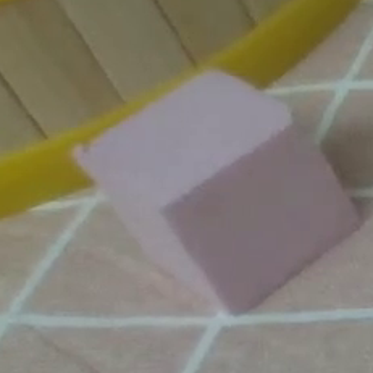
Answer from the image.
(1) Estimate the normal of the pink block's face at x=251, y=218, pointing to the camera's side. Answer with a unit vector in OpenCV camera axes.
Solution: (0.49, 0.37, -0.79)
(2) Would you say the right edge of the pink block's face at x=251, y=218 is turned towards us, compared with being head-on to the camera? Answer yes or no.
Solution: no
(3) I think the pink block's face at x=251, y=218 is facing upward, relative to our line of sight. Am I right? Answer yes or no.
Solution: no
